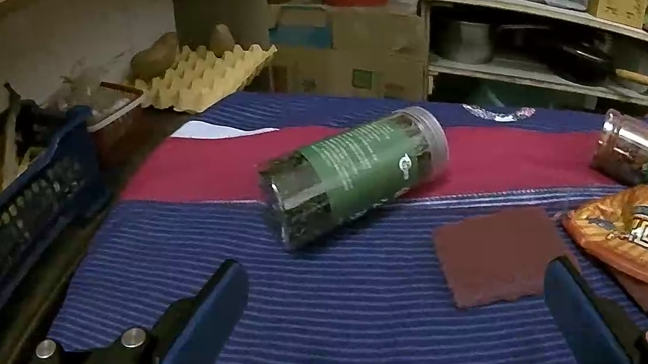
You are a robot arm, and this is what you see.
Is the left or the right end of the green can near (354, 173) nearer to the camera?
The left end
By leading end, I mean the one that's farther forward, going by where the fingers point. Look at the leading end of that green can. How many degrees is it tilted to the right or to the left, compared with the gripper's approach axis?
51 deg to the right
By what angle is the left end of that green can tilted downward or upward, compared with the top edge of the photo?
26 deg downward
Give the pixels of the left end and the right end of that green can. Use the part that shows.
(266, 216) and (443, 131)
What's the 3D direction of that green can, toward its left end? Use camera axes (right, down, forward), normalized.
(-0.84, 0.40, -0.37)
